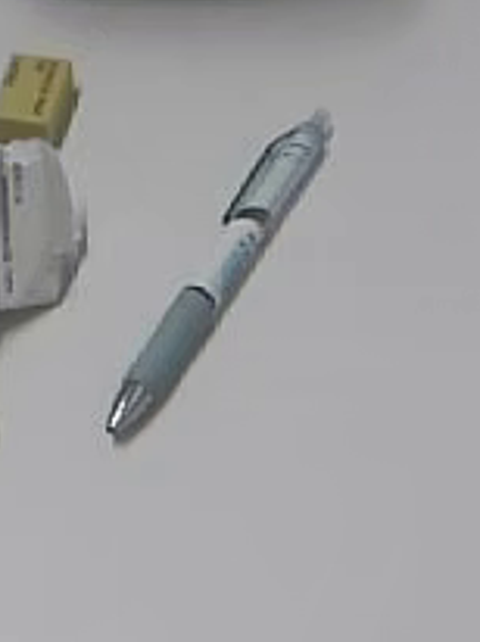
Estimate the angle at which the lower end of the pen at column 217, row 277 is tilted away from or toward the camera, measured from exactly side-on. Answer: Toward by 40°
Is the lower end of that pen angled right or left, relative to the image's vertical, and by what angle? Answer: Left by 32°
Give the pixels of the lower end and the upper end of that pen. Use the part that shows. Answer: column 115, row 439 and column 323, row 111
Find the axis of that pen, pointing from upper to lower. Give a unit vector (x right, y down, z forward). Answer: x=-0.41, y=0.67, z=-0.62
